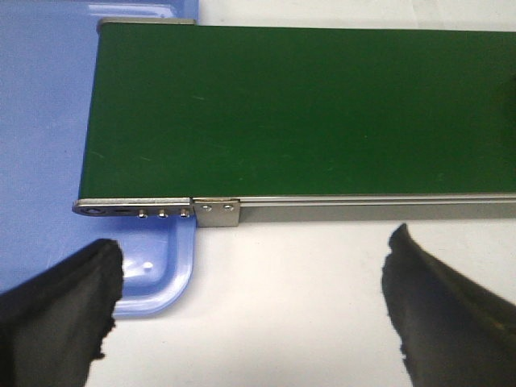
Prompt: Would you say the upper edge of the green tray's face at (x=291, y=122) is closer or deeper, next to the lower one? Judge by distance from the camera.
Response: deeper

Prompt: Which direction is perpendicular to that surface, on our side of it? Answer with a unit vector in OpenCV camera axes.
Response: (0.06, -0.31, -0.95)

